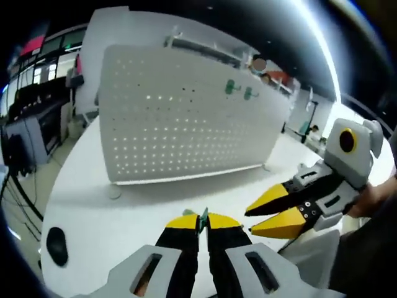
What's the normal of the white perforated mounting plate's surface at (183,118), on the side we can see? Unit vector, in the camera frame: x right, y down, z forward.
[0.42, 0.51, -0.75]

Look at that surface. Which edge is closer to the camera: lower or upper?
The upper edge

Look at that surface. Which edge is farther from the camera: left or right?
The right edge

